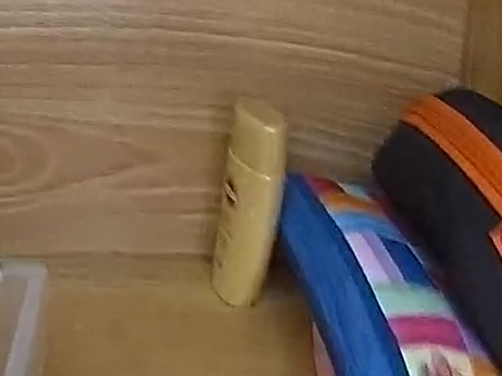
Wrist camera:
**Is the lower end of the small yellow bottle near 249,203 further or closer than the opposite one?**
Further.

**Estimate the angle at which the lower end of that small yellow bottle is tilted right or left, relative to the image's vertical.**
Left by 8 deg.

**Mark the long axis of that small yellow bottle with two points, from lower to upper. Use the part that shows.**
232,306 and 260,100

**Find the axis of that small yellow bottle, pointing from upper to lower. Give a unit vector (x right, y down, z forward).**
x=-0.16, y=0.90, z=0.41

